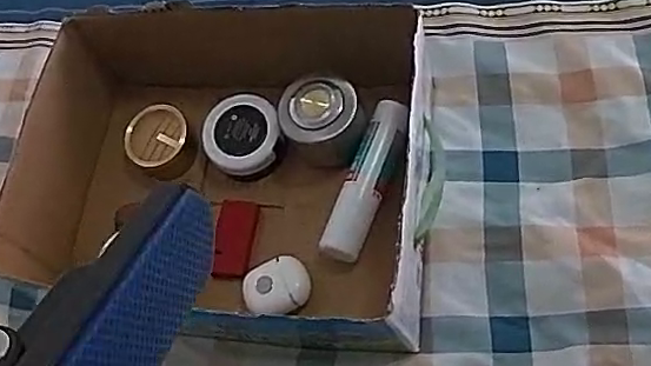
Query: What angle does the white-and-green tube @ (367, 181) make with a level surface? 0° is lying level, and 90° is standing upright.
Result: 2 deg
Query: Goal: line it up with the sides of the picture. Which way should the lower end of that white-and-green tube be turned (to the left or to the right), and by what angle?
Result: turn it 23 deg to the right
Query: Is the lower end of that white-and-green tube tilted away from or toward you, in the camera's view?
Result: toward me
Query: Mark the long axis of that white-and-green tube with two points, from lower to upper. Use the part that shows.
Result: (333, 260) and (400, 103)
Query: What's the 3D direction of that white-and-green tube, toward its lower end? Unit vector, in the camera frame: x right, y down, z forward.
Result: [-0.40, 0.88, -0.26]
